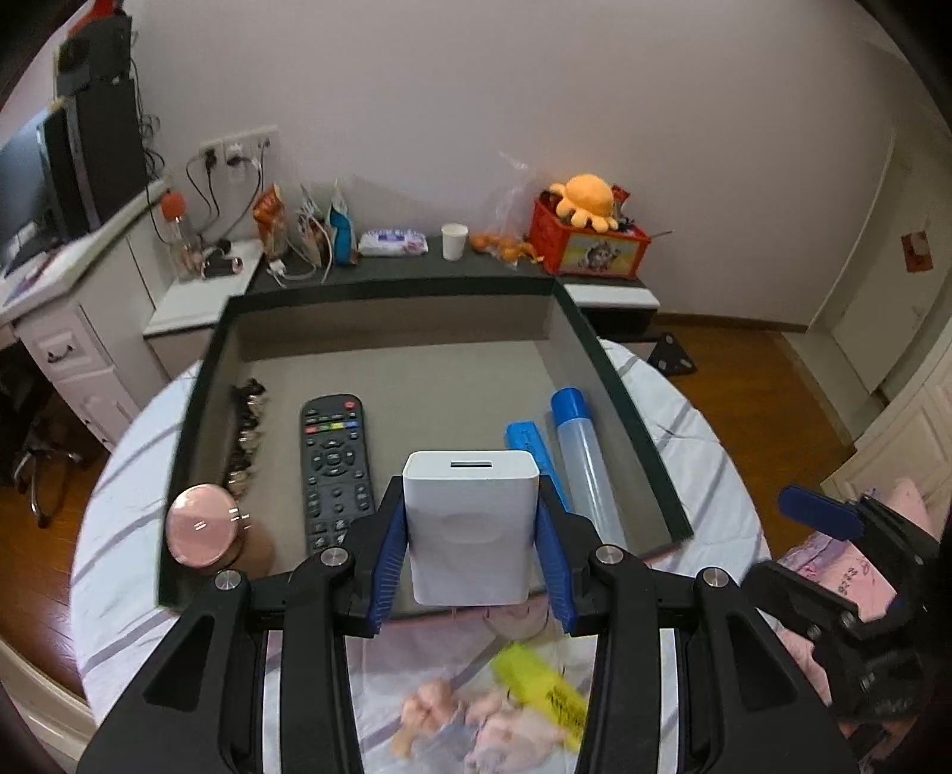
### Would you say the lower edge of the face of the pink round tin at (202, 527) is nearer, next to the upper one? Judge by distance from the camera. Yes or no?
yes

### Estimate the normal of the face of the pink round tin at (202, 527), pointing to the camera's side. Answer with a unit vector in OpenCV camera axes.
(0.16, -0.61, -0.78)

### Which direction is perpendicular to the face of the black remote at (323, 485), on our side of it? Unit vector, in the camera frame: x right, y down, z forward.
(0.11, -0.68, -0.73)

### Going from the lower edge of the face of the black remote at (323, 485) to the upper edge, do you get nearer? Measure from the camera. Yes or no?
no

